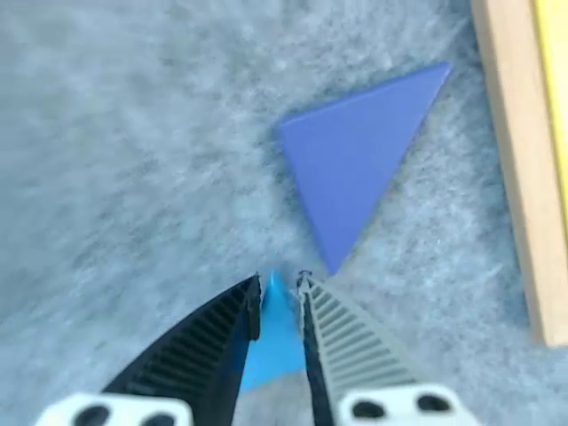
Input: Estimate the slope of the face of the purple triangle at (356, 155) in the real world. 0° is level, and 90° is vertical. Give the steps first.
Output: Normal (right, down, forward): [-0.06, 0.39, -0.92]
Up: [-0.06, 0.42, -0.91]
Result: 2 degrees.
